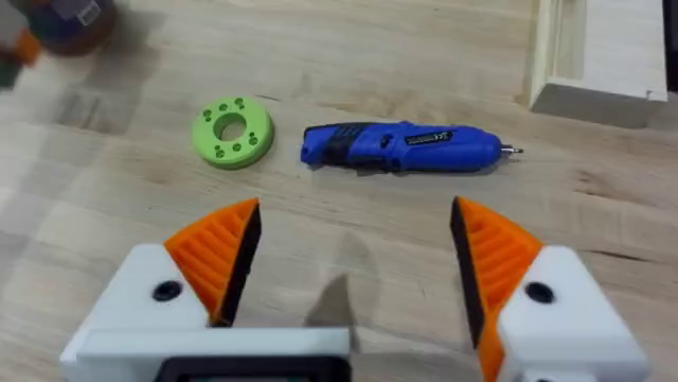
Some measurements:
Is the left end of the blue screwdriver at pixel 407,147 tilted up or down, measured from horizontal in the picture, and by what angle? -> 1 degree up
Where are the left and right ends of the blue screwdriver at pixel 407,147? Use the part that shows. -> 301,144 and 522,150
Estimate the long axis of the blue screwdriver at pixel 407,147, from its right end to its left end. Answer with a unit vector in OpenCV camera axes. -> [-0.99, -0.04, 0.16]
